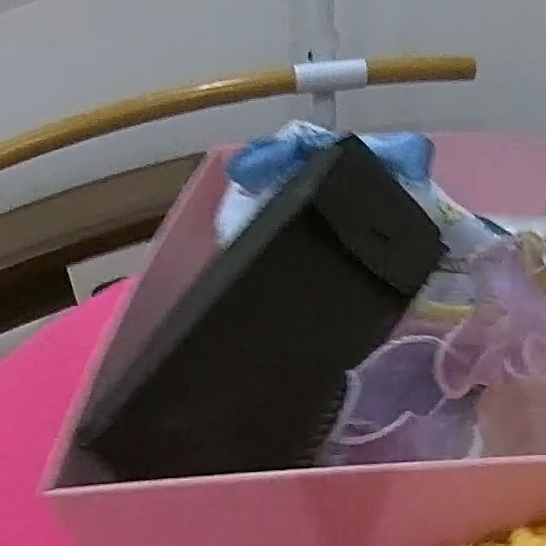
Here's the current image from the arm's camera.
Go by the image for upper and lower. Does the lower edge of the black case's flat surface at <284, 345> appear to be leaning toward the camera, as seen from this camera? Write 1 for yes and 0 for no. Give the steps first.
Normal (right, down, forward): x=0.31, y=-0.27, z=-0.91
Result: 1

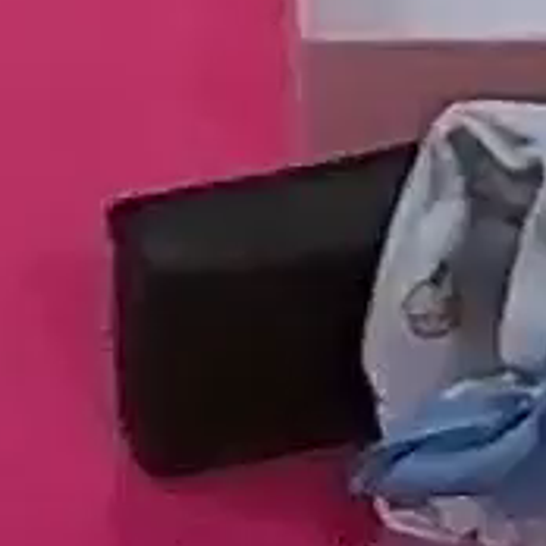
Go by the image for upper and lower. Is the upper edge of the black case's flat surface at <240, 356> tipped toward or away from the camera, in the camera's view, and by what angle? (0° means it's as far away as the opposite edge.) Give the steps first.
Normal (right, down, forward): x=0.25, y=0.52, z=-0.82
Result: toward the camera by 34°

